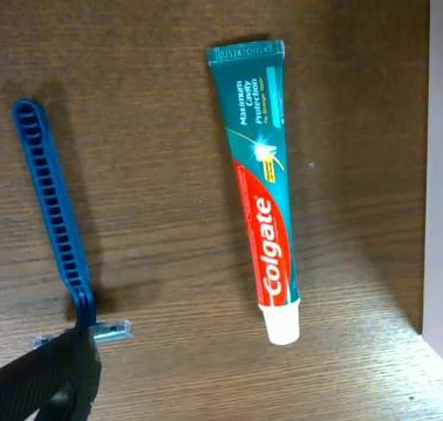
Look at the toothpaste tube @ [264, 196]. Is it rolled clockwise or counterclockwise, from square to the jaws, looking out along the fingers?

Counterclockwise.

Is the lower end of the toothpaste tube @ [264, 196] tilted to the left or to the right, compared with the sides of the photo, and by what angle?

To the right by 8 degrees.

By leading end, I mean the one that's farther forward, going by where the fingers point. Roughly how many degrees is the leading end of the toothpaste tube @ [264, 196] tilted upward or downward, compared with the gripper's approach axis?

Upward by 71 degrees.

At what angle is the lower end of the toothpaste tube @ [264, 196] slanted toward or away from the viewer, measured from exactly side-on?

Away from the viewer by 6 degrees.

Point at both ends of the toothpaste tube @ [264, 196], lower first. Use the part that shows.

[284, 344] and [242, 43]

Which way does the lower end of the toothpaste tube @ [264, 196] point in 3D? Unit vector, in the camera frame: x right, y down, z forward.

x=0.15, y=0.98, z=0.10

